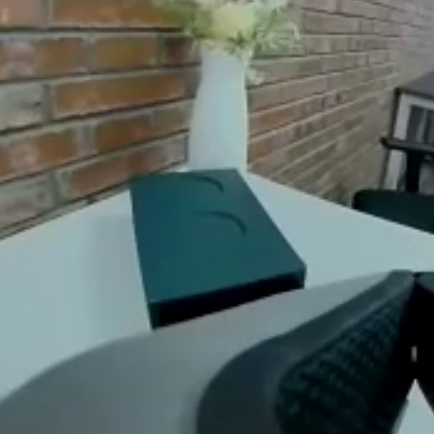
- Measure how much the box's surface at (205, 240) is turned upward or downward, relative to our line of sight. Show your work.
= Normal (right, down, forward): (0.00, -0.85, -0.53)
Result: 55 degrees up.
